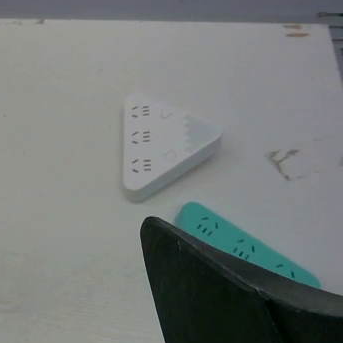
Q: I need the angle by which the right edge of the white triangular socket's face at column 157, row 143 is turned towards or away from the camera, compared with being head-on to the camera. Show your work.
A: Normal (right, down, forward): x=-0.03, y=-0.50, z=-0.86
Result: Towards by 4°
